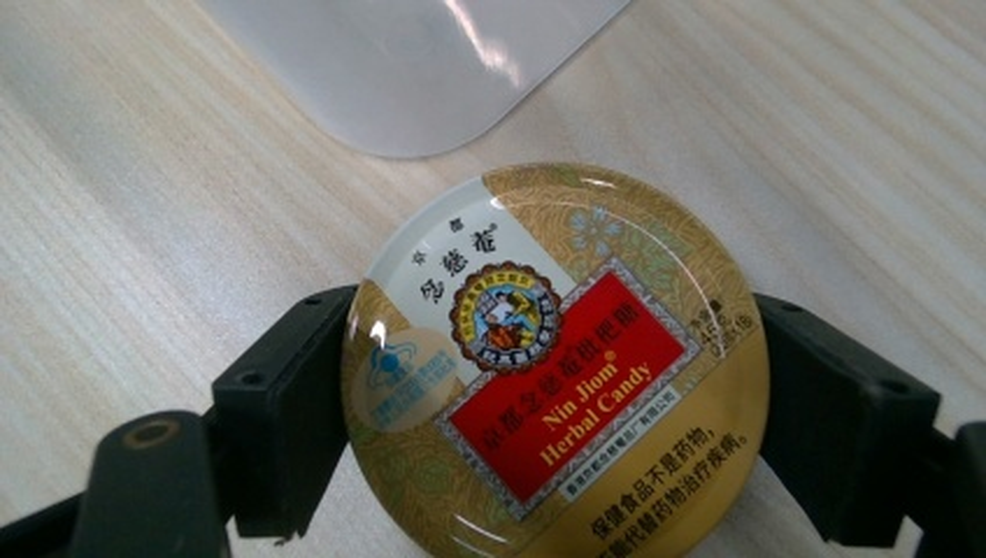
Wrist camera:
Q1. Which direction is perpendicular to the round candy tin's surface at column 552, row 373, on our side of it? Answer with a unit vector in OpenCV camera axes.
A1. [-0.02, -0.11, -0.99]

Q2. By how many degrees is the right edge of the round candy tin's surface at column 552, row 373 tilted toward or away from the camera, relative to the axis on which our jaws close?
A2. 2° toward

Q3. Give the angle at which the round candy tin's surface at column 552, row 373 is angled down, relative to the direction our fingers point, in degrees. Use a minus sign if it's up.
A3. -24

